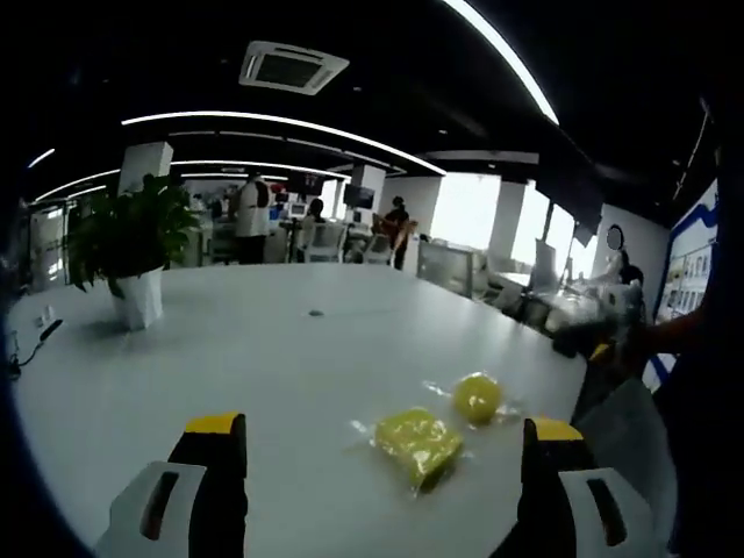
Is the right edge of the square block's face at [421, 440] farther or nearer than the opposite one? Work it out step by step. Normal (right, down, forward): [0.15, -0.94, -0.30]
Result: farther
